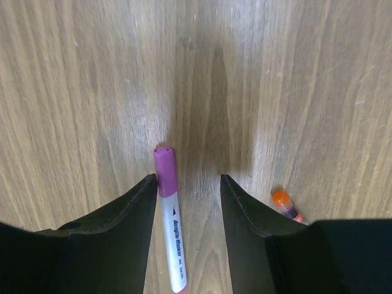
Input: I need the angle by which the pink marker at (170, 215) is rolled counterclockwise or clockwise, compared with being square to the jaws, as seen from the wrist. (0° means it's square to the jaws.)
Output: Counterclockwise by 3 degrees
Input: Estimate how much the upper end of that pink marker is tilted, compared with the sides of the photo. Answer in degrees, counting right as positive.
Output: -6
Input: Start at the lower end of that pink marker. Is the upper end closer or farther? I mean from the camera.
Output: Closer
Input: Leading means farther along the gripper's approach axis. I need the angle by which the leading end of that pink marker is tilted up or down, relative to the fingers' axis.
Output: Up by 60 degrees
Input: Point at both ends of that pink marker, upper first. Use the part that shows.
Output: (163, 146) and (179, 293)
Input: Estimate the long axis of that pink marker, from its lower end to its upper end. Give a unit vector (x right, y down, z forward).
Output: x=-0.06, y=-0.94, z=-0.33
